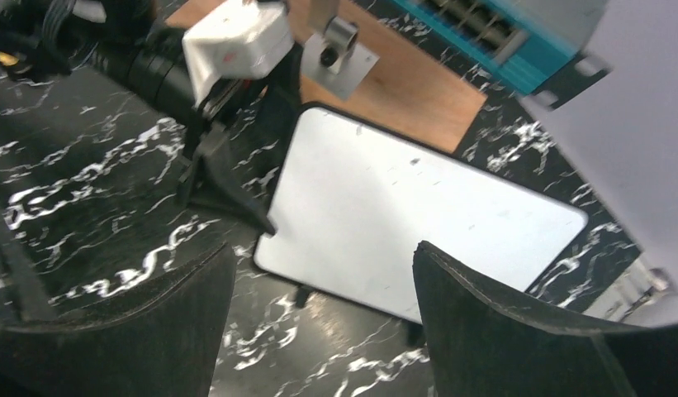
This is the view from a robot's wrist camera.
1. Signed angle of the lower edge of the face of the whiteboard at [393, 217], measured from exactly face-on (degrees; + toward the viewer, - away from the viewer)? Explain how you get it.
Normal (right, down, forward): x=-0.07, y=0.51, z=-0.86
Result: -33
